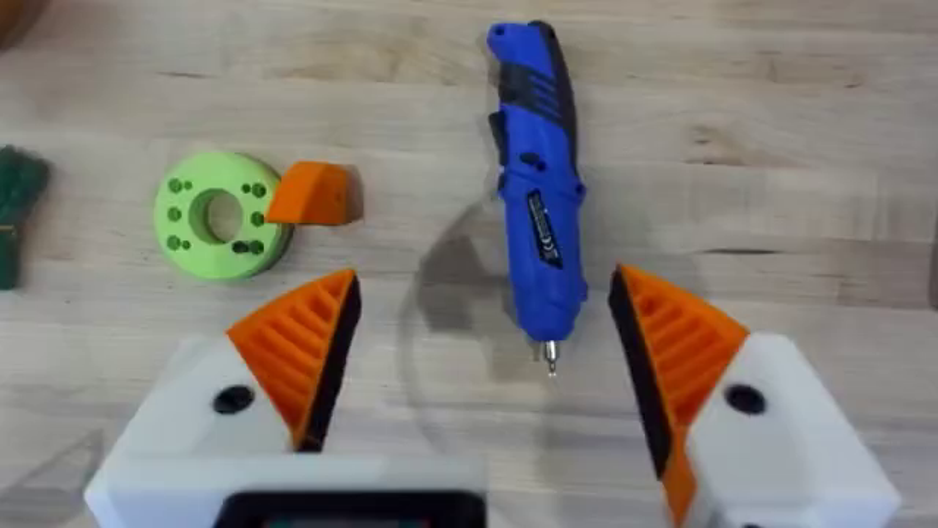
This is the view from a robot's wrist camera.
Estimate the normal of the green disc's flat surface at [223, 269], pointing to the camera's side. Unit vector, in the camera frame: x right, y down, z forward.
(-0.07, 0.06, -1.00)
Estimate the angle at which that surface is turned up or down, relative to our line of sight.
4 deg down
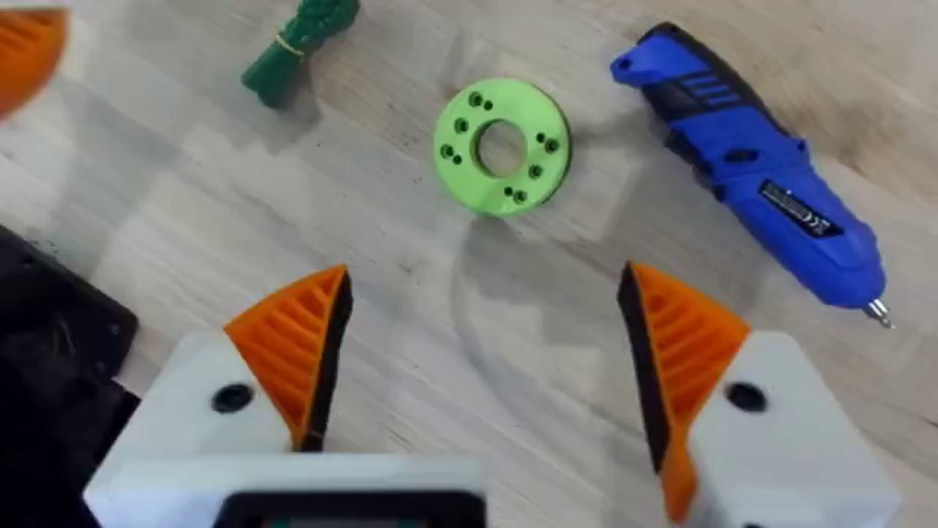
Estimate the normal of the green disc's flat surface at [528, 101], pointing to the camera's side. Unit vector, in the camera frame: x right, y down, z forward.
(-0.22, 0.20, -0.95)
